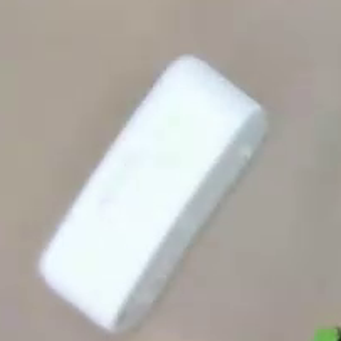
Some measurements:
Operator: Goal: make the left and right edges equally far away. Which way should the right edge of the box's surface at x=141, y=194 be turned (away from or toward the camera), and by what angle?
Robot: turn it away from the camera by 15 deg
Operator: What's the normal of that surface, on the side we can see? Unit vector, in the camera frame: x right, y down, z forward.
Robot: x=-0.21, y=-0.15, z=-0.97
